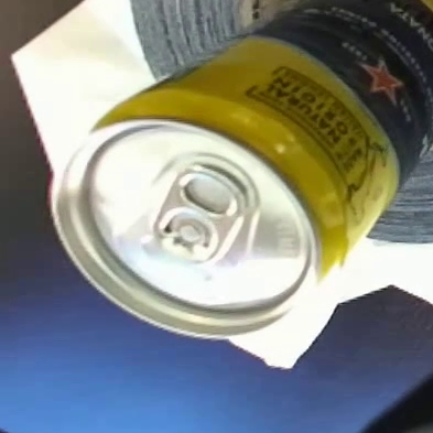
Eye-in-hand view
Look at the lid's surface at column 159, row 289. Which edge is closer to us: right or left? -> Right
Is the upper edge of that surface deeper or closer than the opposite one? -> Closer
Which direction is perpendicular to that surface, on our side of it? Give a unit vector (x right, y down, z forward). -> x=-0.50, y=0.52, z=-0.69
